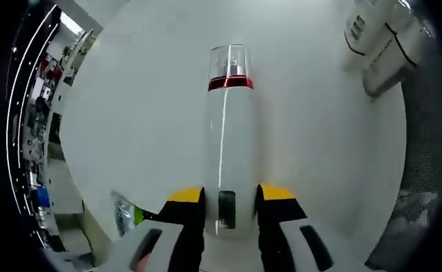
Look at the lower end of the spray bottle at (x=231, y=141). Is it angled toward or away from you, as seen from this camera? toward
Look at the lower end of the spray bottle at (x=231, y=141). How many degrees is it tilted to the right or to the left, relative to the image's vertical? left by 1°
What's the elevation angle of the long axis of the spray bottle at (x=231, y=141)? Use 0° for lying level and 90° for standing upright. 0°
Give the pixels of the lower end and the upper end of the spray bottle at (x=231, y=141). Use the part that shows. (x=228, y=237) and (x=232, y=43)
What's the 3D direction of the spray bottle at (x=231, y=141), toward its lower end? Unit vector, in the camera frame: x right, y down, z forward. [-0.03, 0.99, -0.15]
